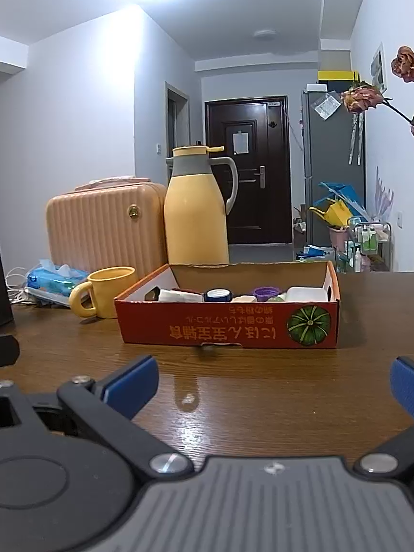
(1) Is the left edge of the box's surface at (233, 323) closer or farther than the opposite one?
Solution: farther
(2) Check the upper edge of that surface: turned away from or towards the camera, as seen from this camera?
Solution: towards
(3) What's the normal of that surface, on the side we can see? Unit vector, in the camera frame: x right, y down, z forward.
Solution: [-0.27, 0.32, -0.91]
